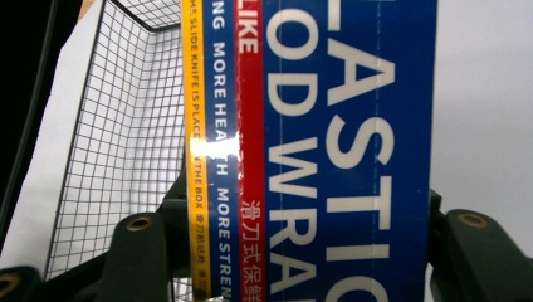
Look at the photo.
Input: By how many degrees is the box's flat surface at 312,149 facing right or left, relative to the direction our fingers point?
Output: left by 1°
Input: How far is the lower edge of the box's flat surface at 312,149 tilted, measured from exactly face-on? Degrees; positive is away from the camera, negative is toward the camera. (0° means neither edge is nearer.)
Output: 6
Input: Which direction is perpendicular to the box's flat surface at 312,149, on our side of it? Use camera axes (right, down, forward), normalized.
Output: [-0.01, 0.11, -0.99]
